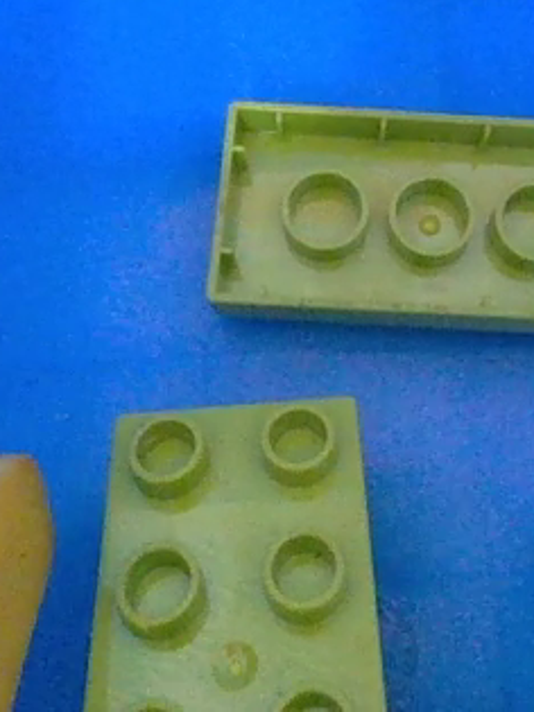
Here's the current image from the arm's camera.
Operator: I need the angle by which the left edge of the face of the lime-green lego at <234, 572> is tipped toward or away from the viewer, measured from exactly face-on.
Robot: 7 degrees away
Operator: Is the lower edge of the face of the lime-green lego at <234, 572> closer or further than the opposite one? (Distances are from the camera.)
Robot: closer
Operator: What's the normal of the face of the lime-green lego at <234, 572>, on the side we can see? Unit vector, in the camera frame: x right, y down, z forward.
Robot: x=-0.09, y=-0.38, z=-0.92
